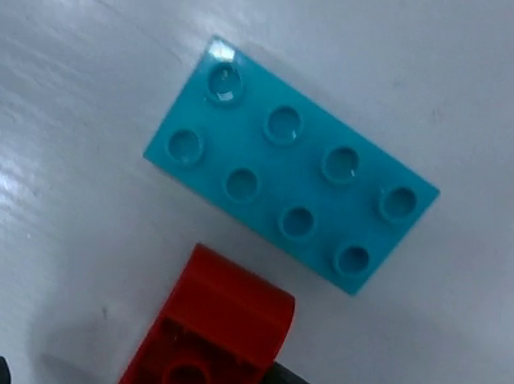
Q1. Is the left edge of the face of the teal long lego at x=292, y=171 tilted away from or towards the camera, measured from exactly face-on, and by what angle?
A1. Towards the camera by 8°

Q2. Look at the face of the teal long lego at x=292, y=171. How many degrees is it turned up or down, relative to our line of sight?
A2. Down by 3°

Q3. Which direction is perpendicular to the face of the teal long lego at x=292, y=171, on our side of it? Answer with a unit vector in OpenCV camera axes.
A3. [0.07, 0.09, -0.99]

